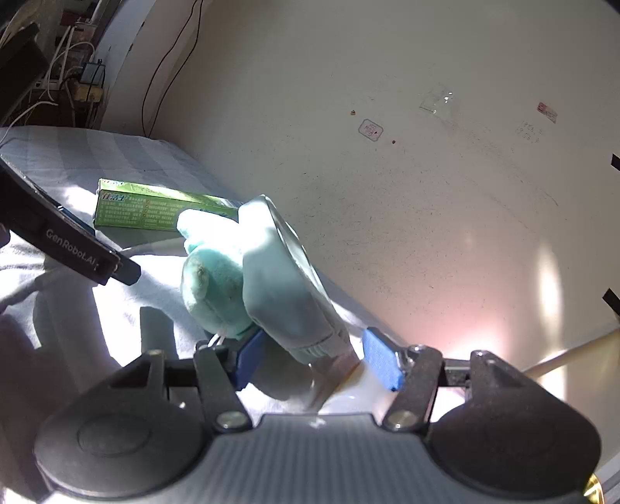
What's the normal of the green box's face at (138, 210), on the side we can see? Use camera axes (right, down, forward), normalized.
x=0.62, y=0.54, z=-0.57

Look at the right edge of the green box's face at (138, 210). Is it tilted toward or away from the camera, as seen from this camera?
Away.

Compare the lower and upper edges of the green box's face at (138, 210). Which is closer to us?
Upper.

